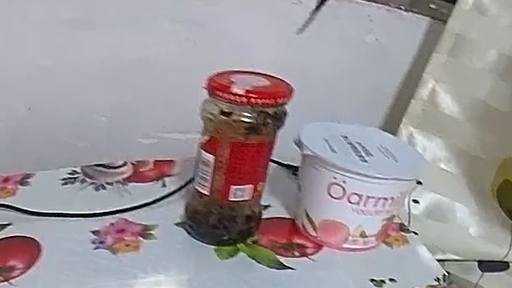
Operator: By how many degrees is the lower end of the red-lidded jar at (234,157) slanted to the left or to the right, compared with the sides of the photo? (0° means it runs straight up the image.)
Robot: 8° left.
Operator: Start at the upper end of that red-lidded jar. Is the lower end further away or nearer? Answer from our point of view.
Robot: Further away.
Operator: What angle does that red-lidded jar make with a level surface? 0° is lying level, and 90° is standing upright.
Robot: 87°.
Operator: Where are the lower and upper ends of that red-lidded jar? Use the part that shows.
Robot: (223,245) and (249,70)
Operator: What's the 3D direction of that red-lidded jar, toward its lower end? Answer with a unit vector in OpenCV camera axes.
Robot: [-0.12, 0.91, 0.39]
